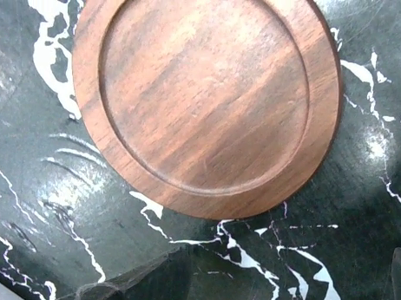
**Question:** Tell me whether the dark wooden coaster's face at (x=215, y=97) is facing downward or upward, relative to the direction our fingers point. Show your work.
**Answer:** Normal (right, down, forward): (-0.31, 0.25, -0.92)
Fingers: (0.18, -0.66, 0.73)
Result: up

